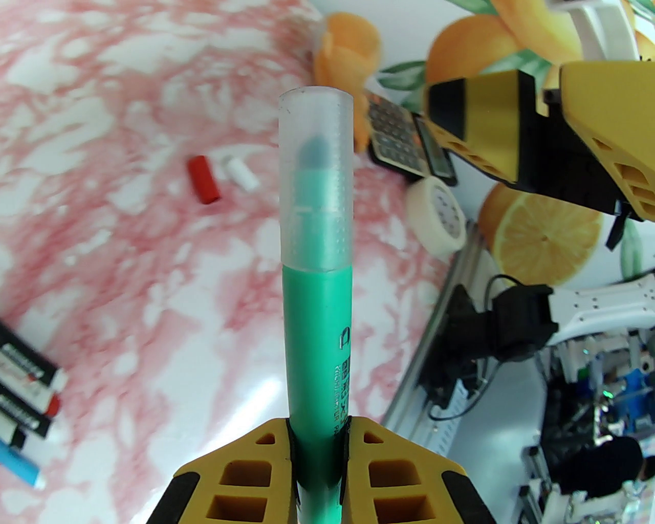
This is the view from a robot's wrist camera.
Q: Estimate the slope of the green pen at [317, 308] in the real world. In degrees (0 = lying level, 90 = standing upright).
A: 24°
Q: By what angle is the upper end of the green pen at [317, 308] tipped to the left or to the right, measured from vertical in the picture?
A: 0°
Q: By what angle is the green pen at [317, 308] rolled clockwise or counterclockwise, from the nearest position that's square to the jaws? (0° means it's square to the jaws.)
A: 0°
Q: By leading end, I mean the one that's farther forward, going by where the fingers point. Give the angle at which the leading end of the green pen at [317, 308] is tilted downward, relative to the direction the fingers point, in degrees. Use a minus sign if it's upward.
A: -73
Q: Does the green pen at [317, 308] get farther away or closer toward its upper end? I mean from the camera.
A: closer
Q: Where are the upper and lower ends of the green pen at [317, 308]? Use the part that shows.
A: [319, 86] and [315, 523]
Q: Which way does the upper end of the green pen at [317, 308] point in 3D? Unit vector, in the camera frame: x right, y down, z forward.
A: x=0.01, y=-0.99, z=-0.17
